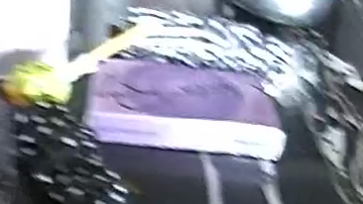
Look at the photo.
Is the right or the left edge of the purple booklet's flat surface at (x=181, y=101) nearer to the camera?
Left
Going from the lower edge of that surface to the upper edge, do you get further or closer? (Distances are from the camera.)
Further
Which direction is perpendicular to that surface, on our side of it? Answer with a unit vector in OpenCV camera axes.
[0.15, -0.81, -0.56]
